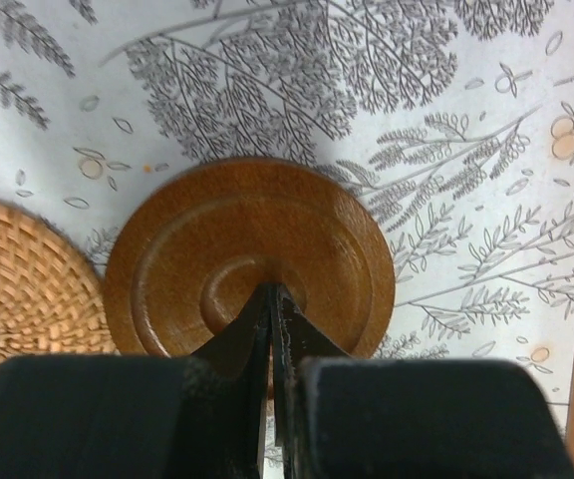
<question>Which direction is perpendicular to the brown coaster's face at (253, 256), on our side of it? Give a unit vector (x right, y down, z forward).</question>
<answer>x=0.14, y=0.31, z=-0.94</answer>
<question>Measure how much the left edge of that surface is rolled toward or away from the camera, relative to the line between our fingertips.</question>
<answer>7 degrees toward the camera</answer>
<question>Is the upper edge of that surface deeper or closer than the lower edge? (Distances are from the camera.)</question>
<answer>closer</answer>
